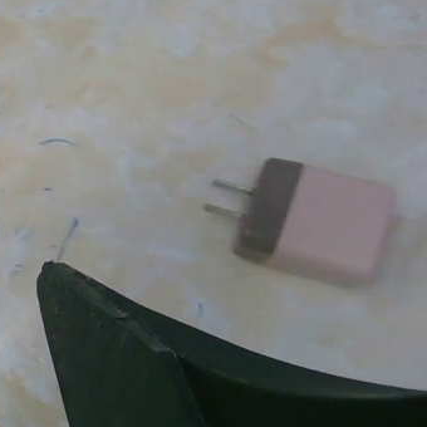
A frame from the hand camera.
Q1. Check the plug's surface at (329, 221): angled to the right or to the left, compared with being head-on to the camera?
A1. To the right.

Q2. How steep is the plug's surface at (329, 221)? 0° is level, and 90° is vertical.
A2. 3 deg.

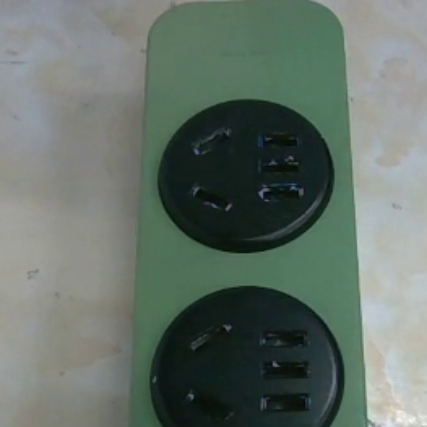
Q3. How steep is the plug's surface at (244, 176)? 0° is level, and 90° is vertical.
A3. 3 deg.

